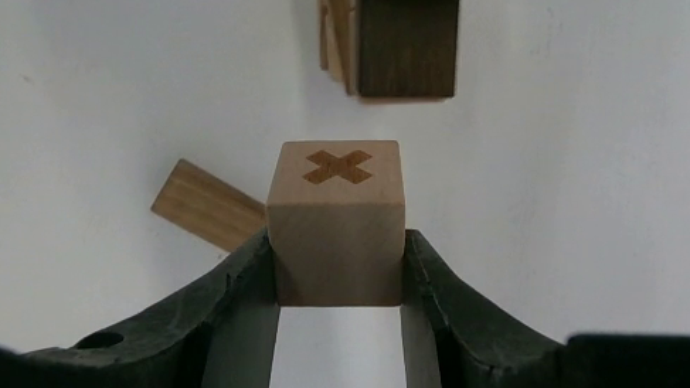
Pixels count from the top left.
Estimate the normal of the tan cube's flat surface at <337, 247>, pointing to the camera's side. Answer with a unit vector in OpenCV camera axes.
x=-0.03, y=0.48, z=-0.88
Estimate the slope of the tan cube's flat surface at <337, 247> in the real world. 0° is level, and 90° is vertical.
11°
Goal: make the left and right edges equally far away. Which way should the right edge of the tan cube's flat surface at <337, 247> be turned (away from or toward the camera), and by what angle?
Turn it away from the camera by 3°
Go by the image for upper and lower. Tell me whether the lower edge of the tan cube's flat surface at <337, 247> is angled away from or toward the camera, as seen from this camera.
Away from the camera
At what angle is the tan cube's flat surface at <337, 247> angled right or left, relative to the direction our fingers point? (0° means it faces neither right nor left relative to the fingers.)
Right by 1°
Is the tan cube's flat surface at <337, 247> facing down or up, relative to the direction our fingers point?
Up
